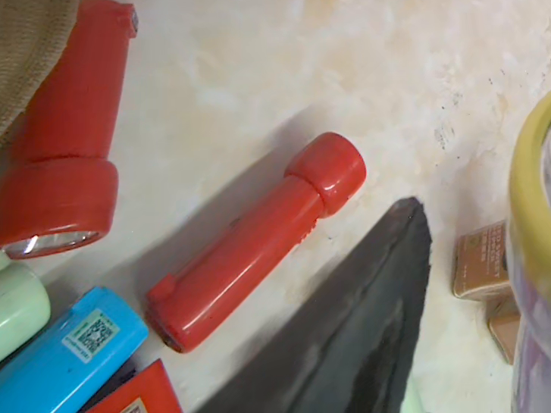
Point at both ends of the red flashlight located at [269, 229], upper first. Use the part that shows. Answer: [350, 142] and [163, 341]
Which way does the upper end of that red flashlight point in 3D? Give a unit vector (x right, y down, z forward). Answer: [0.65, -0.67, 0.36]
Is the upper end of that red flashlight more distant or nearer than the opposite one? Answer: more distant
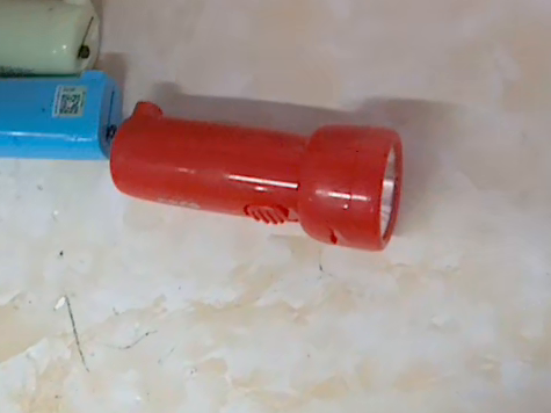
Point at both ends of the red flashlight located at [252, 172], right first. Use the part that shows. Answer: [398, 195] and [111, 150]
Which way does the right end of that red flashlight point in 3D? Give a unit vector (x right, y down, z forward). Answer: [0.92, 0.15, -0.36]
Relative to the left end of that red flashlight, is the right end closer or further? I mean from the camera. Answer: closer
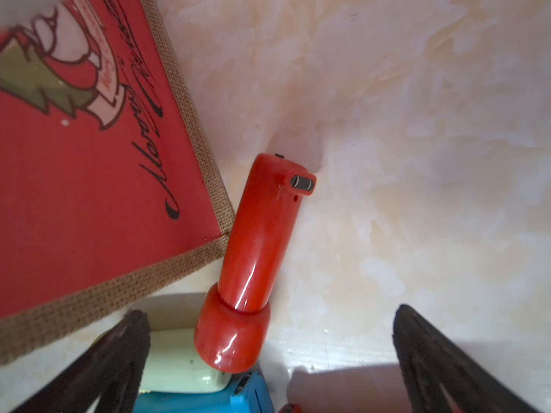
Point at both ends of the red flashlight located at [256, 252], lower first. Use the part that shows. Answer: [218, 369] and [286, 157]
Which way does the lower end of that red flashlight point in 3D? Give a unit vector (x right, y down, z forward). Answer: [-0.32, 0.93, 0.16]
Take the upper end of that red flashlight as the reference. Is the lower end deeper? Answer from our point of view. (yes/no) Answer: yes
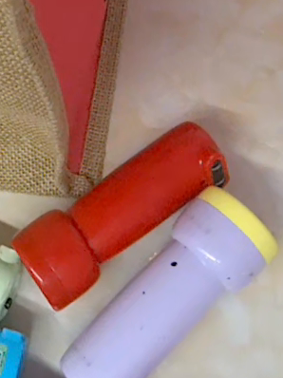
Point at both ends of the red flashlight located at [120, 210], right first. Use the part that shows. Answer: [213, 140] and [30, 277]
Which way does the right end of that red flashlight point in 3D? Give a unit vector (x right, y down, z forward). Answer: [0.79, -0.57, 0.25]
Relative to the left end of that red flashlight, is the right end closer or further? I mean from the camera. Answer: further
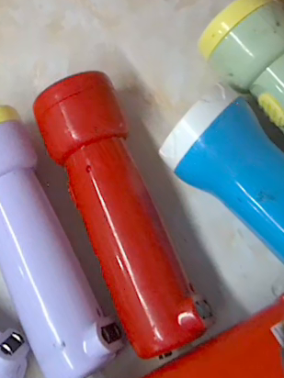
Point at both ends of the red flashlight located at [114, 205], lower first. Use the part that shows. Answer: [175, 350] and [61, 81]
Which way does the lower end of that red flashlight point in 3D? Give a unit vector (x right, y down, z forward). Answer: [0.41, 0.90, -0.16]
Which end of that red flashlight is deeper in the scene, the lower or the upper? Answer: upper
